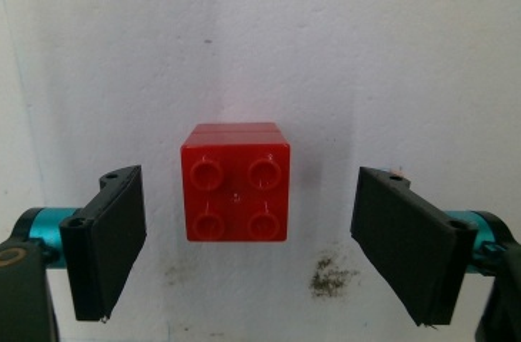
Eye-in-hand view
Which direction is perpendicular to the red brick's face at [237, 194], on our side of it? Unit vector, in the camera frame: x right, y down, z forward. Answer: [0.09, 0.27, -0.96]
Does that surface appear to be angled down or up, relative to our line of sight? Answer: down
